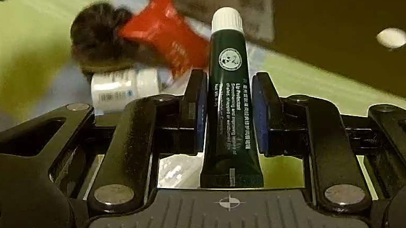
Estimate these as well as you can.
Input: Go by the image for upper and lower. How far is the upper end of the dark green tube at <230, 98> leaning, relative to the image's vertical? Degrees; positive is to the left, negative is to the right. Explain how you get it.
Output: Ends: upper <227, 7>; lower <233, 189>
Result: 2
